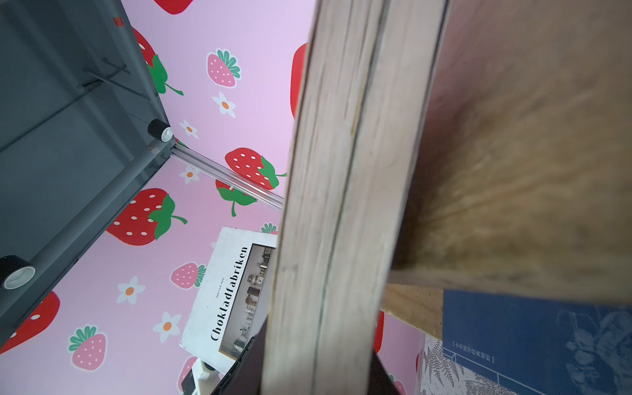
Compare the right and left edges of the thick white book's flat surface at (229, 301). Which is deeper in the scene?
Left.
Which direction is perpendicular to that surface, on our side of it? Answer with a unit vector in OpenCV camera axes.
[-0.38, -0.40, -0.83]
